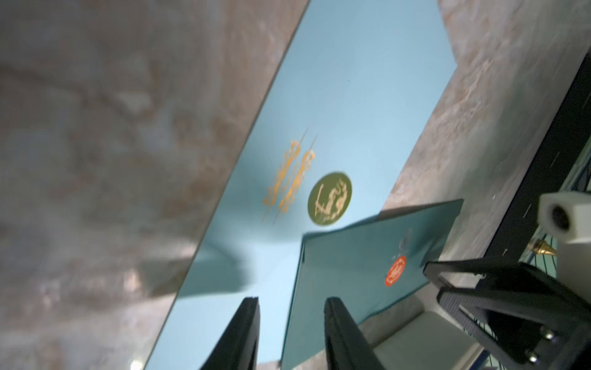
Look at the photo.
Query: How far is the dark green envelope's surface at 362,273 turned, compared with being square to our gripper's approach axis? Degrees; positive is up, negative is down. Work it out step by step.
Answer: Normal (right, down, forward): [0.52, 0.35, -0.78]
Fingers: [-0.02, -0.44, 0.90]
Result: 2
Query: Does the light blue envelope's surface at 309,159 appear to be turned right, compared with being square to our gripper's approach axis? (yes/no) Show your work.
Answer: Normal (right, down, forward): [0.52, 0.35, -0.78]
Fingers: [-0.02, -0.44, 0.90]
Result: Yes
